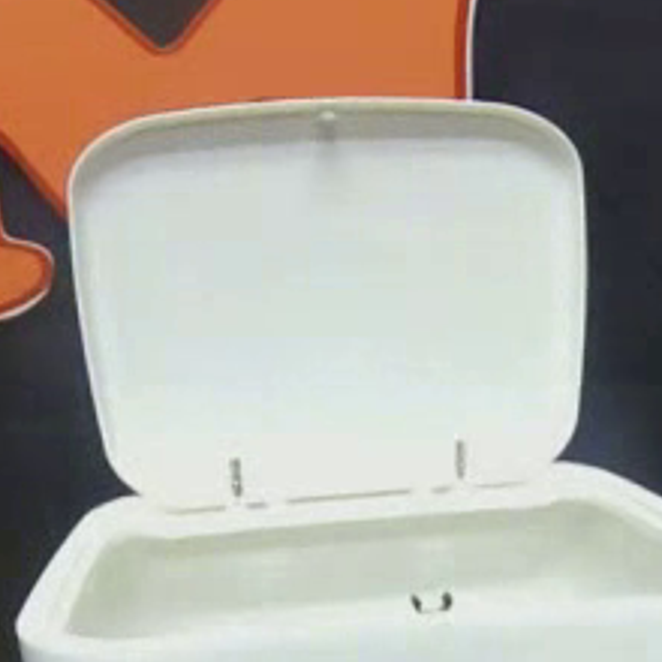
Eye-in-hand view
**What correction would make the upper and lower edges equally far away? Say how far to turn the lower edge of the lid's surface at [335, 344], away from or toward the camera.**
turn it toward the camera by 3°

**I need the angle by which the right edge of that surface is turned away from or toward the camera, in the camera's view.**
away from the camera by 7°

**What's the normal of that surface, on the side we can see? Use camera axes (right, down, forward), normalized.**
x=0.11, y=0.04, z=-0.99

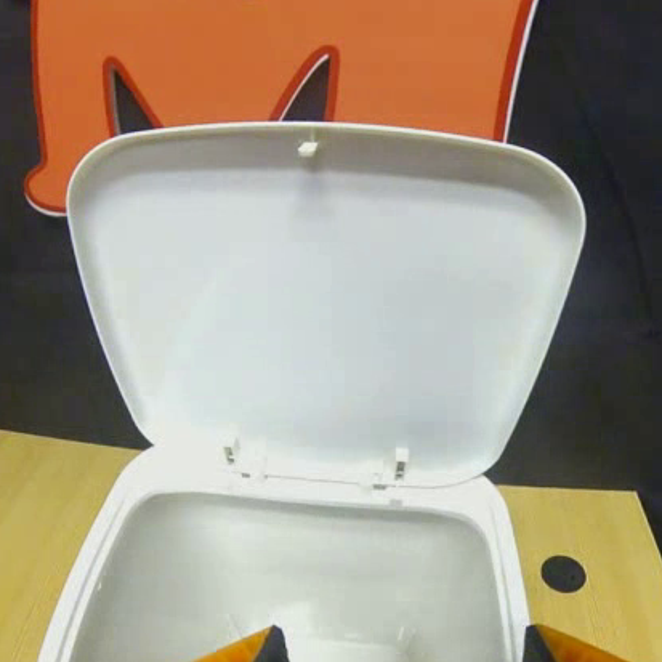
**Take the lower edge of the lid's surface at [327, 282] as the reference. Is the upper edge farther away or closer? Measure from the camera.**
closer

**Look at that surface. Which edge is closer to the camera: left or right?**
the right edge

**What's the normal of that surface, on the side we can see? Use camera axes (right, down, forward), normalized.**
x=-0.14, y=0.60, z=-0.79

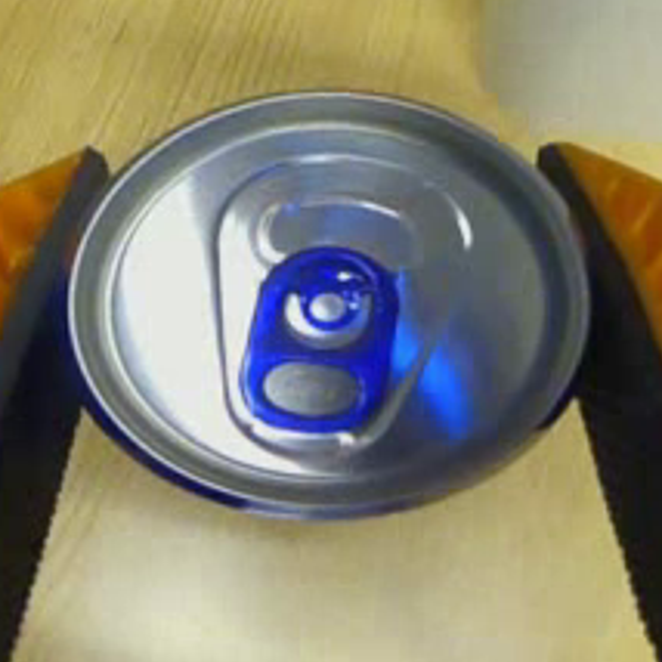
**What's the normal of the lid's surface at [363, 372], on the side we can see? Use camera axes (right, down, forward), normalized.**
x=0.04, y=-0.02, z=-1.00

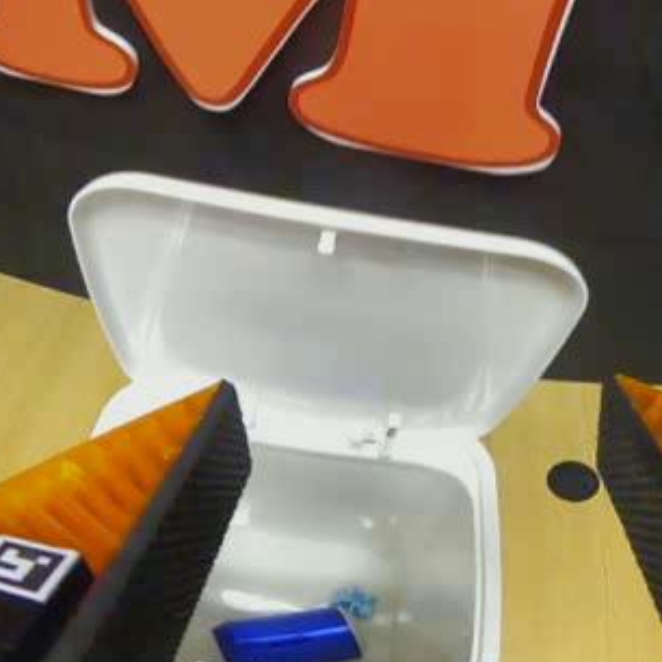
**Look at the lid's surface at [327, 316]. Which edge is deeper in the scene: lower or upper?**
the lower edge

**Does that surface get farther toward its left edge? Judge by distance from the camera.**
yes

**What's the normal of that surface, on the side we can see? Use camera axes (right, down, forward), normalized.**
x=-0.17, y=0.86, z=-0.49

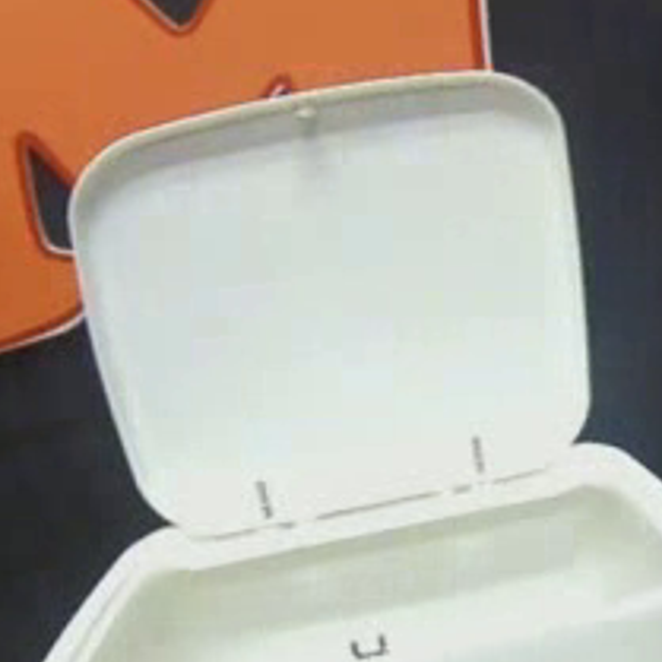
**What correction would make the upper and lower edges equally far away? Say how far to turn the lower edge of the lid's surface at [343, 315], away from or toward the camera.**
turn it toward the camera by 5°

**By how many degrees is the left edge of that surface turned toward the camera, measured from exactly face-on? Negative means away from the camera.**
0

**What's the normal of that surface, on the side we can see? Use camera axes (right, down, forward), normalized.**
x=-0.02, y=0.11, z=-0.99

